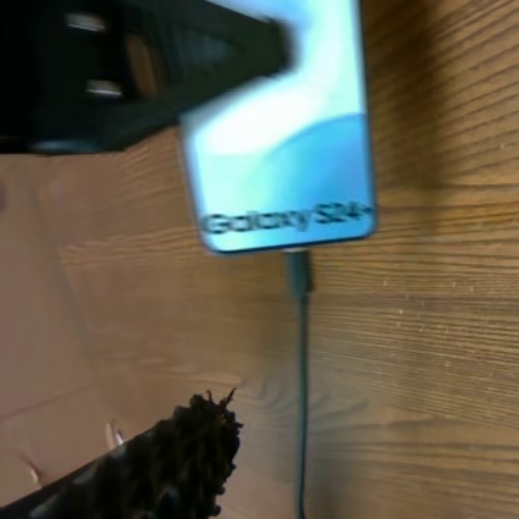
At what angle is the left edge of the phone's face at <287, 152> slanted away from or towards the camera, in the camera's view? 6° away from the camera
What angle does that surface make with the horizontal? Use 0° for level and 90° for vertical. 47°
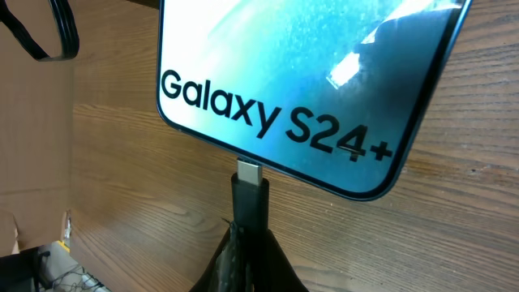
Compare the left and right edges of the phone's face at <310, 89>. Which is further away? The left edge
